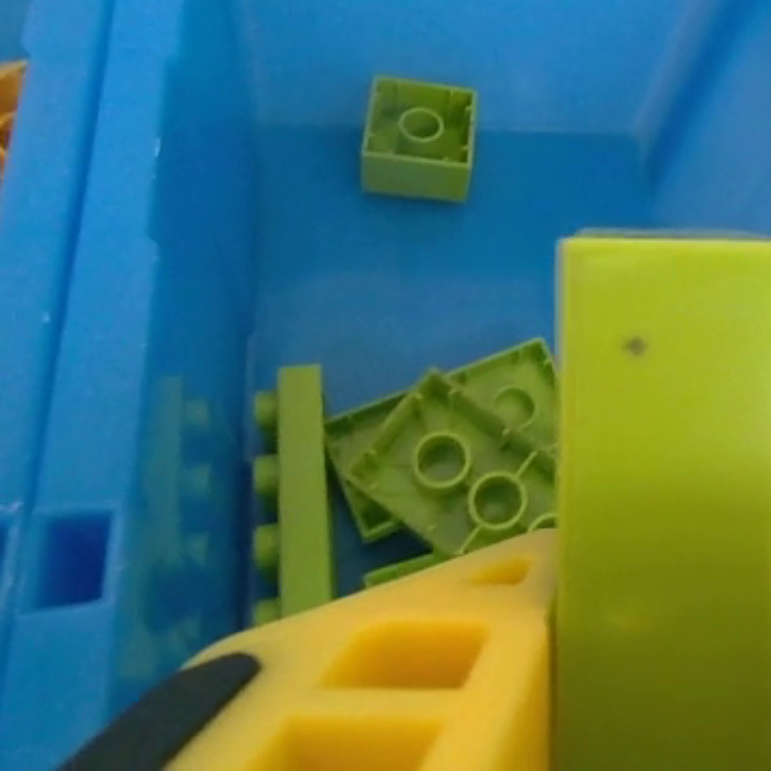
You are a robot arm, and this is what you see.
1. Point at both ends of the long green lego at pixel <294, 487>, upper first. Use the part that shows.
<288, 366> and <301, 616>
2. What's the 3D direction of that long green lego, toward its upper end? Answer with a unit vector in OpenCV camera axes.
(-0.12, -0.90, 0.42)
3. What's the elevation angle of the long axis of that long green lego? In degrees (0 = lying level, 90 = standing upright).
2°
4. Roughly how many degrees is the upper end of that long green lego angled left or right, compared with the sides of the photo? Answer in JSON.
{"direction": "left", "degrees": 3}
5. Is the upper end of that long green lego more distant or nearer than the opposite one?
more distant
